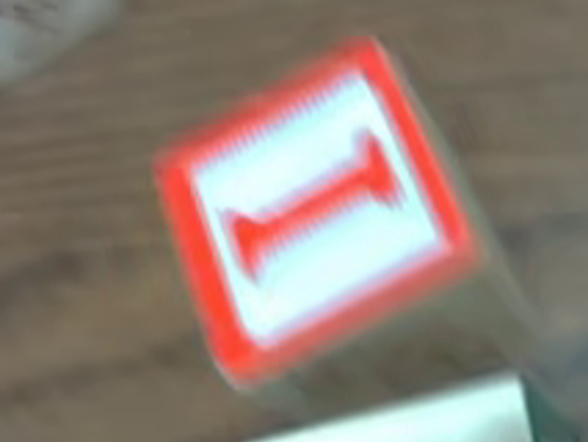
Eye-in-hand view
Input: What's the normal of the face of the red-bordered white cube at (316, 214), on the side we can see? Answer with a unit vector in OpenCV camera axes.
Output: (-0.44, -0.35, -0.83)
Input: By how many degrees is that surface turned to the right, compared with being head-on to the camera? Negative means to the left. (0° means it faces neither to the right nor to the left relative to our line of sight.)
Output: -27
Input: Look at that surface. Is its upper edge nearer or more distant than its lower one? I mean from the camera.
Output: More distant.
